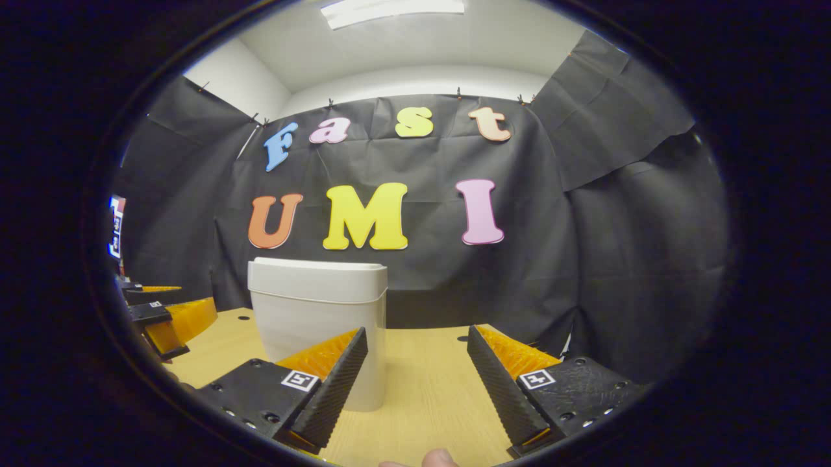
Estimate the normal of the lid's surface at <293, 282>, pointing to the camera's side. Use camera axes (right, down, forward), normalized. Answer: x=0.06, y=-0.12, z=-0.99
